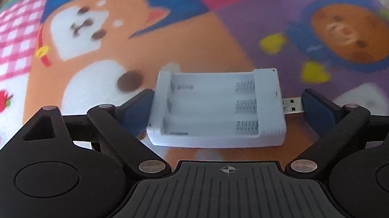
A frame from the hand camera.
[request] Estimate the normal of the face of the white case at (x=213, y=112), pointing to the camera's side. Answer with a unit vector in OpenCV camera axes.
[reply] x=-0.14, y=-0.47, z=-0.87
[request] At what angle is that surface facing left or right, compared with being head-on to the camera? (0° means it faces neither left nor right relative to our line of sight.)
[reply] Left by 5 degrees
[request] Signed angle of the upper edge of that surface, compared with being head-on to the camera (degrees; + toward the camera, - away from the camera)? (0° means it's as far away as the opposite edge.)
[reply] -27
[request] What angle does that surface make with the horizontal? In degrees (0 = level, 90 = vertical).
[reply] 4 degrees
